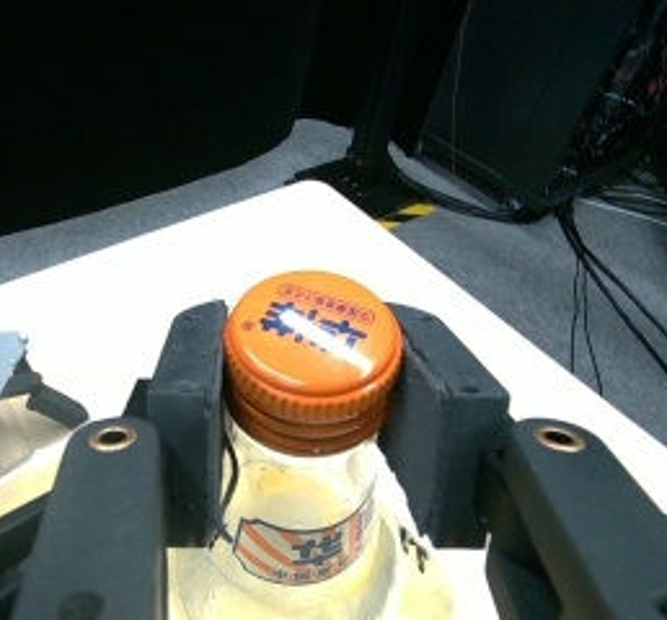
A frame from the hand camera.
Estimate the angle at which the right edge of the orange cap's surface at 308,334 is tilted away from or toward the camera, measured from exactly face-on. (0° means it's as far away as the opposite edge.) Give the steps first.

Normal (right, down, forward): x=0.10, y=-0.76, z=-0.64
Result: Away by 6 degrees

